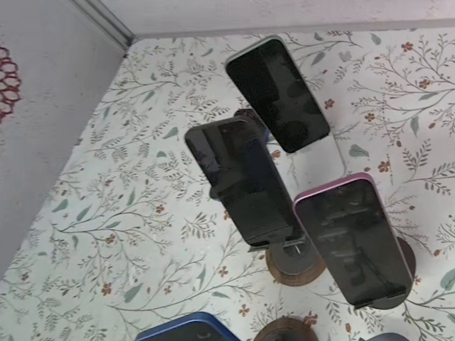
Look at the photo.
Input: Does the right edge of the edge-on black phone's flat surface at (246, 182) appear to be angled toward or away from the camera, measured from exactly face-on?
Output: toward
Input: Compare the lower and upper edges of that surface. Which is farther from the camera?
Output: lower
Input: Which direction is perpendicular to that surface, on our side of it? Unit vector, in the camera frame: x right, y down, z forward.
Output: (-0.27, 0.58, -0.77)
